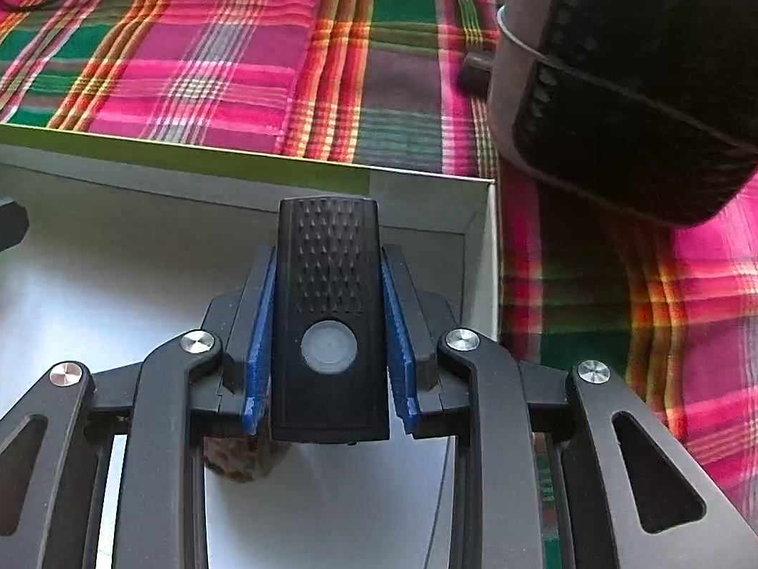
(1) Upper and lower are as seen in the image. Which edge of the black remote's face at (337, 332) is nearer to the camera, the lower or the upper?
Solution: lower
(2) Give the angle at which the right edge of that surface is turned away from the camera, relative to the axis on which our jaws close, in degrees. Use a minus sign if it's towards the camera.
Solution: 0
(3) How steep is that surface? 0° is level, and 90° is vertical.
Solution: 5°
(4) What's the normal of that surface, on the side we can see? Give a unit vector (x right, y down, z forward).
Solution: (0.12, -0.30, -0.95)
